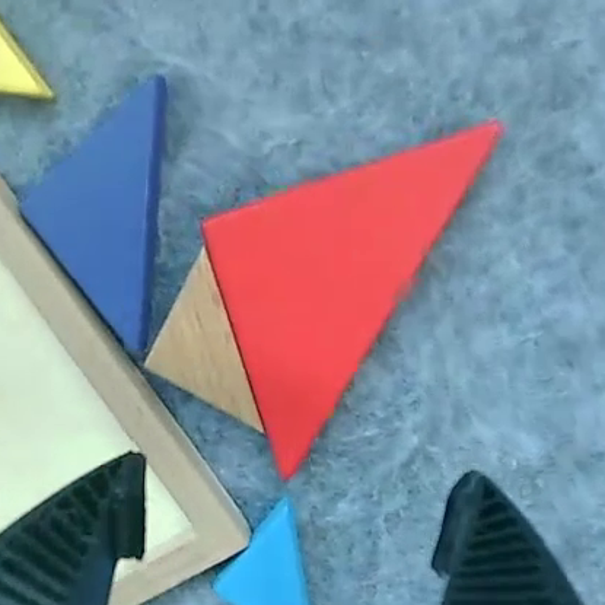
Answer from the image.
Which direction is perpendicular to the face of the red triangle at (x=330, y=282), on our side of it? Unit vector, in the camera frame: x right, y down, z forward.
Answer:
x=-0.07, y=0.16, z=-0.98
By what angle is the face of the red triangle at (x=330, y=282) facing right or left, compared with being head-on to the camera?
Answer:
2 degrees left
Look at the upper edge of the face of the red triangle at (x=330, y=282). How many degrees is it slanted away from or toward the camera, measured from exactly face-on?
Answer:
7 degrees toward
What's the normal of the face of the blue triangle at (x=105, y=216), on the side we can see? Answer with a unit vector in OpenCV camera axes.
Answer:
x=-0.05, y=0.19, z=-0.98
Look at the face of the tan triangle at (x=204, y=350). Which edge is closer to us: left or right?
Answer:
Right
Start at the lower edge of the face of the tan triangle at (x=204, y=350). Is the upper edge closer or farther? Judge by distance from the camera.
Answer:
Closer
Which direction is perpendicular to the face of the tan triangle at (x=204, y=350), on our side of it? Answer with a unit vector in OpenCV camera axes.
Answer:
x=-0.07, y=0.19, z=-0.98
